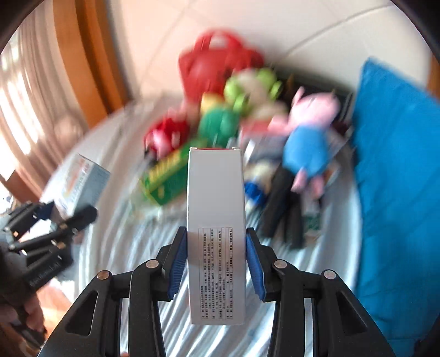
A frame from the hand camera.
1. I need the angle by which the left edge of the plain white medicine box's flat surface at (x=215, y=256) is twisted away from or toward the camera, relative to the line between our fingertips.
1° away from the camera
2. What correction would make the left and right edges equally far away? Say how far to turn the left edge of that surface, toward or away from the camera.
turn it 1° toward the camera
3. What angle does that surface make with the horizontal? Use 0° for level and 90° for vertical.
19°
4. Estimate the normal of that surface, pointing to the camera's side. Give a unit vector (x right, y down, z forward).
(0.00, -0.37, -0.93)
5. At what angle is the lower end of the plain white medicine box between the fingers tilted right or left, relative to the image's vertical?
2° right
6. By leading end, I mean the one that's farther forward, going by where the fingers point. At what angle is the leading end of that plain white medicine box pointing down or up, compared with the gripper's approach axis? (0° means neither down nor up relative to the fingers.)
57° up
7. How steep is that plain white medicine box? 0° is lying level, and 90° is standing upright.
20°
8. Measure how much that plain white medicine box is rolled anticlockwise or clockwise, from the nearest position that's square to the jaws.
2° anticlockwise
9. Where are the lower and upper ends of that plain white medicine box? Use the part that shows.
(x=218, y=325) and (x=213, y=147)
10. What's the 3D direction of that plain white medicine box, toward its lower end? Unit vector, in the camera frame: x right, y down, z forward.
(0.04, 0.93, -0.36)
